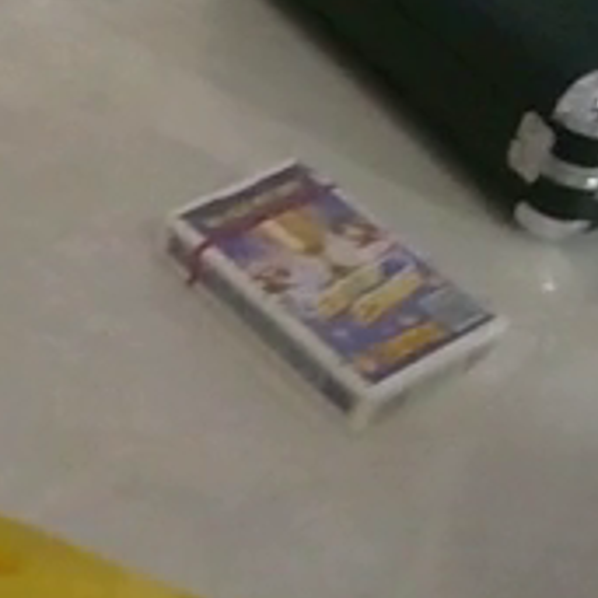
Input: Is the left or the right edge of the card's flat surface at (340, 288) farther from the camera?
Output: Right
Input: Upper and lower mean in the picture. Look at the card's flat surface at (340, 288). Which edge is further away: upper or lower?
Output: Upper
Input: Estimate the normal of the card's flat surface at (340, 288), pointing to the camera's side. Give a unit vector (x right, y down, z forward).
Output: (0.20, -0.70, -0.69)
